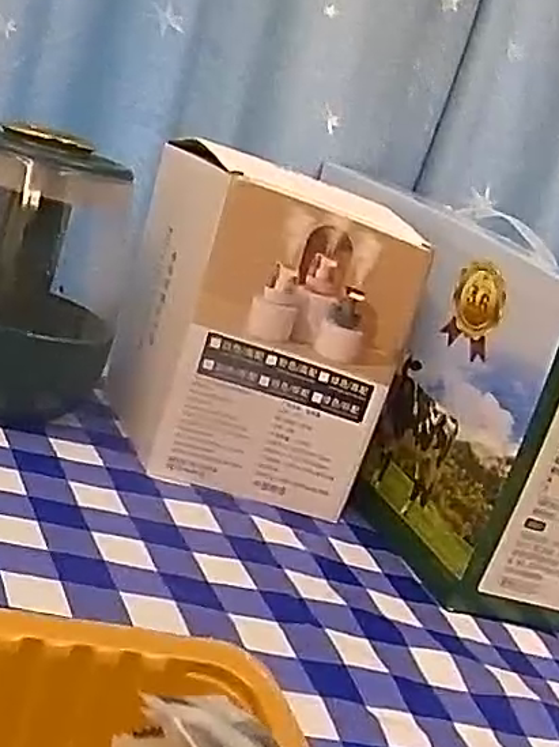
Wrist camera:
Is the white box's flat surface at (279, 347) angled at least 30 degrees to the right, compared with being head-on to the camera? no
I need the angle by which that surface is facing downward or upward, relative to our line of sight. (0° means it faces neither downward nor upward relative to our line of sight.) 18 degrees down
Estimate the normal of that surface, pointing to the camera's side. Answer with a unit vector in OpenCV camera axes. (0.32, 0.32, -0.89)
